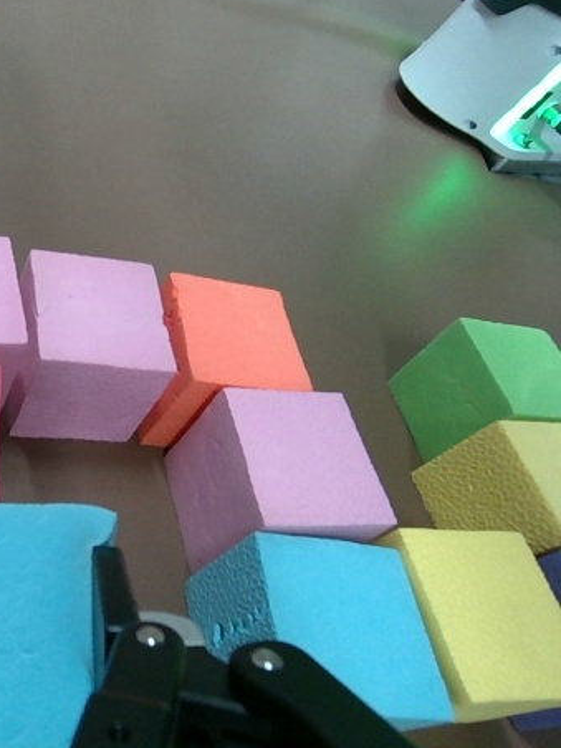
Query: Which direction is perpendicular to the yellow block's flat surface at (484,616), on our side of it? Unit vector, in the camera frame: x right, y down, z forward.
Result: [0.52, -0.55, -0.66]
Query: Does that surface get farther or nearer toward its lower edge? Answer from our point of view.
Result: Nearer
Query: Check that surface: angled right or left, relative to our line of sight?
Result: Right
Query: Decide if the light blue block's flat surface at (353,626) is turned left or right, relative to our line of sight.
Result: Right
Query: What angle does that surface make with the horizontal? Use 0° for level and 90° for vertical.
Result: 0 deg
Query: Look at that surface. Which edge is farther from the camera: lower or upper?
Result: The upper edge
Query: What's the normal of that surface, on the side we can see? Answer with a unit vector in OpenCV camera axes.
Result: [0.51, -0.55, -0.66]
